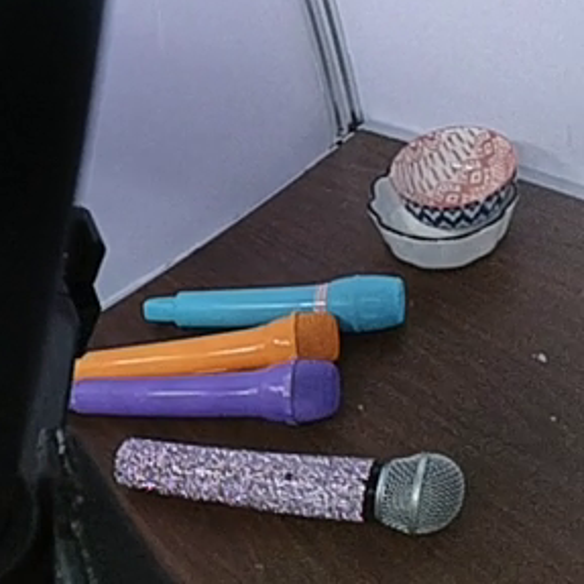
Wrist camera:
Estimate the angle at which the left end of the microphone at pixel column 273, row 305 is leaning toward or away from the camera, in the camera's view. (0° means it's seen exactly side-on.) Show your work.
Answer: Ends: left column 143, row 309; right column 404, row 295
Axis, right to left (right, down, forward): x=-0.94, y=0.04, z=0.33
Result: 21° away from the camera
